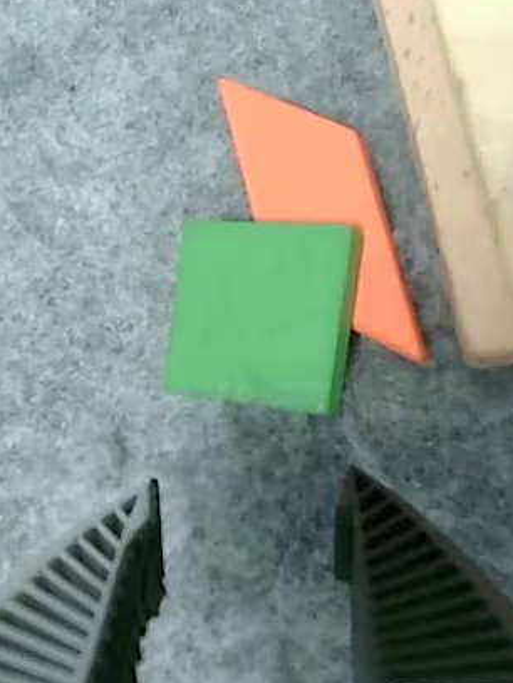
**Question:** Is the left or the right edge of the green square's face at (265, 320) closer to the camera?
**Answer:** right

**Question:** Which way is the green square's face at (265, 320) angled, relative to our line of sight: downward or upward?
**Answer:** up

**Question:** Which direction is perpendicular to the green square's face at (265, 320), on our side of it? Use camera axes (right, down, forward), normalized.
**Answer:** x=-0.20, y=-0.25, z=-0.95

